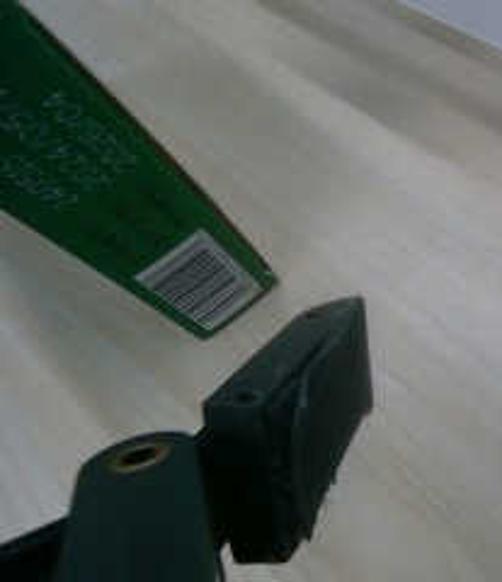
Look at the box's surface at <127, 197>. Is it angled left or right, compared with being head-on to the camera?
Right.
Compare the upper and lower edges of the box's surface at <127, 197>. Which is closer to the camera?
Upper.
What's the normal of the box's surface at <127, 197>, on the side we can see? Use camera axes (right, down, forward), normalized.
(0.45, 0.58, -0.68)
